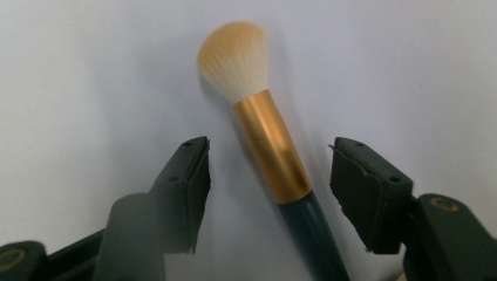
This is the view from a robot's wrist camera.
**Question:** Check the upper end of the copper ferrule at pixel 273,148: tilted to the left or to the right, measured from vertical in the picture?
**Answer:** Left.

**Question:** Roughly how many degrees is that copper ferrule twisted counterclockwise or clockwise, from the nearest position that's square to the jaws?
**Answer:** 27 degrees CCW.

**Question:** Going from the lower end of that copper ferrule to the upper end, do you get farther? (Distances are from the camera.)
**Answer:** No.

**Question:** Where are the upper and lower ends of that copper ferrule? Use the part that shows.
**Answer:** 248,97 and 298,199

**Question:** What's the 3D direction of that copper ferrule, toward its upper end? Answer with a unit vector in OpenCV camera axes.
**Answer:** x=-0.44, y=-0.89, z=-0.13

